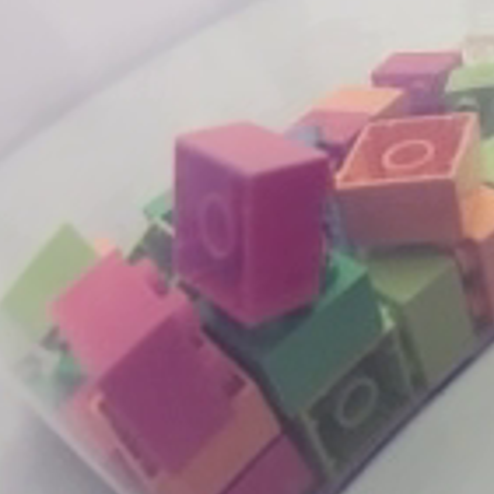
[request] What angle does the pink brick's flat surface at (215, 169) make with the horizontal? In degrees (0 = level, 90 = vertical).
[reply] 83°
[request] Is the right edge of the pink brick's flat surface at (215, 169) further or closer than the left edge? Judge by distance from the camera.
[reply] further
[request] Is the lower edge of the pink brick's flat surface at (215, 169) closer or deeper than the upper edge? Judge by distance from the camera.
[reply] deeper
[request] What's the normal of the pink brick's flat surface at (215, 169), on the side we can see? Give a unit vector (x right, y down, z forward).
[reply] [0.50, 0.41, -0.76]
